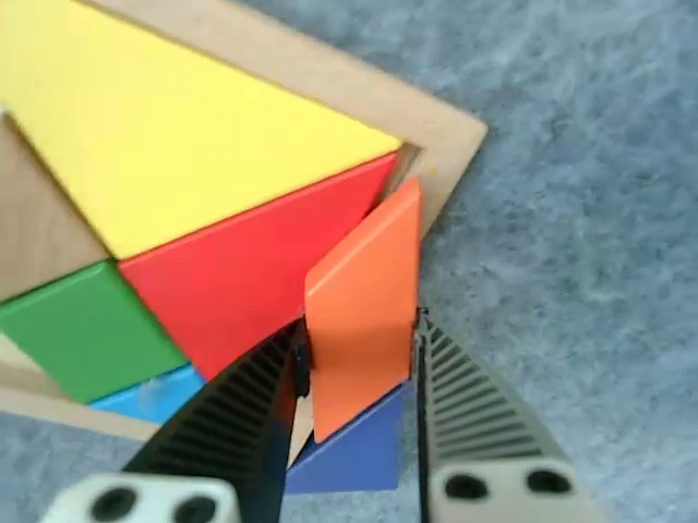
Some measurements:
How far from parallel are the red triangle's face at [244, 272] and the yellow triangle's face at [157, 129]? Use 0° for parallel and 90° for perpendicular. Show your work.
Normal (right, down, forward): x=0.05, y=0.54, z=-0.84
Other normal: x=0.03, y=0.50, z=-0.86
Result: 3 deg.

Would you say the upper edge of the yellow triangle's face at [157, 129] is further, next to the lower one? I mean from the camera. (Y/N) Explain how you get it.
Normal (right, down, forward): x=0.03, y=0.50, z=-0.86
Result: N

